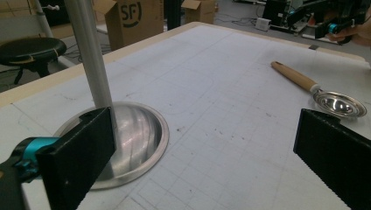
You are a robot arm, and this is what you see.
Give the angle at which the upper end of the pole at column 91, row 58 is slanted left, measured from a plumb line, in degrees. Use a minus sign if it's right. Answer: -1
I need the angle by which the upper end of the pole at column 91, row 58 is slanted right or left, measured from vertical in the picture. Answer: left by 14 degrees
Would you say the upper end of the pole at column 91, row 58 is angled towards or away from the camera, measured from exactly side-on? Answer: towards
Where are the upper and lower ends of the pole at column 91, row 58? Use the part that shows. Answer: column 76, row 0 and column 104, row 108
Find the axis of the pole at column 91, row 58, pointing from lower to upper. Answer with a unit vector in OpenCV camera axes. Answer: x=0.02, y=-0.84, z=-0.55
